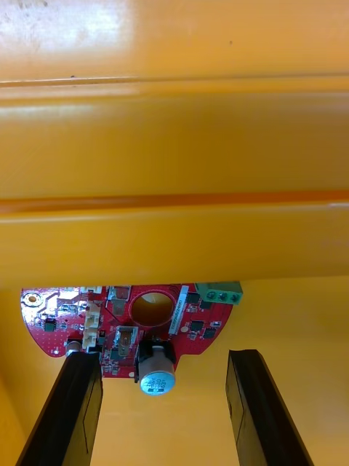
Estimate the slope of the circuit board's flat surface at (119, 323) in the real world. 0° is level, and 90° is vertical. 9 degrees.
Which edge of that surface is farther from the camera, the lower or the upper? Lower.
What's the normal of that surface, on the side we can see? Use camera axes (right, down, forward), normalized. x=0.17, y=0.44, z=-0.88
